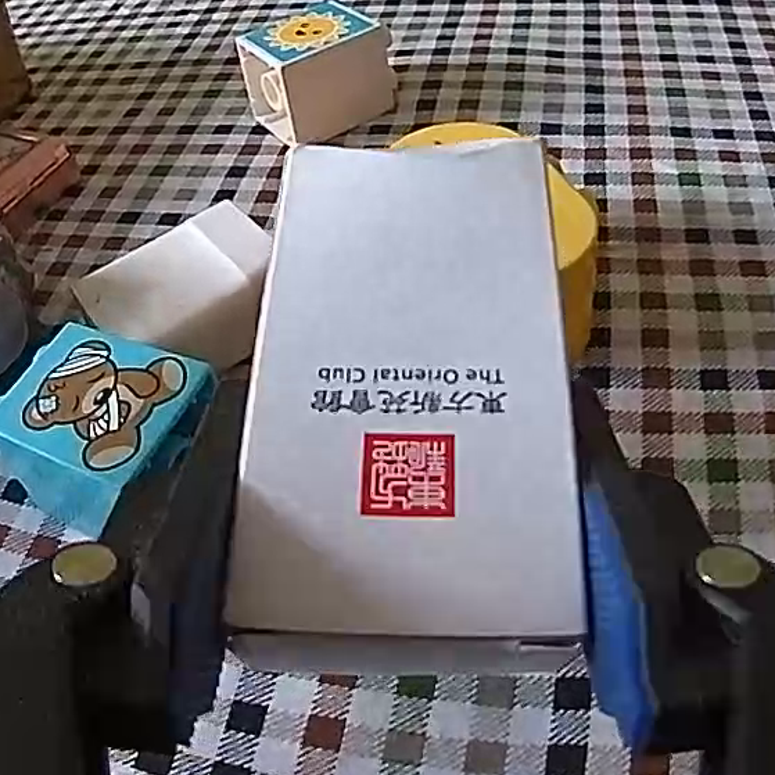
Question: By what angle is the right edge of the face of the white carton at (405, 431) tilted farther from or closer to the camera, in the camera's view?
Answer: 2 degrees closer.

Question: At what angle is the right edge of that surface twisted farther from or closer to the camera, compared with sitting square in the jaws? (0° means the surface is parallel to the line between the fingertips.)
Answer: 2 degrees closer.

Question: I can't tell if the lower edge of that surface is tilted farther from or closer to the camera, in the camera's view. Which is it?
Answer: Closer.

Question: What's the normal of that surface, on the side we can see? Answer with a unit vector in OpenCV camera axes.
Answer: x=-0.05, y=-0.46, z=-0.88

